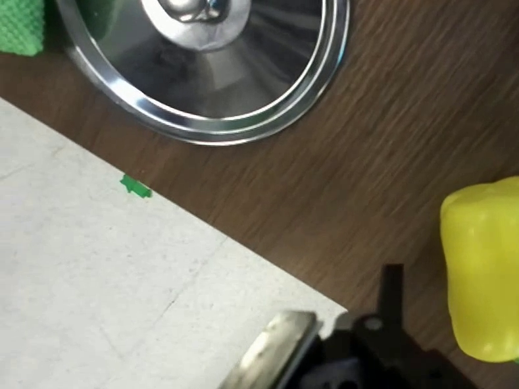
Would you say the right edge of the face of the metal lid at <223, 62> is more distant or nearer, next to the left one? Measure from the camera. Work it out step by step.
Normal (right, down, forward): (-0.29, 0.33, -0.90)
Result: nearer

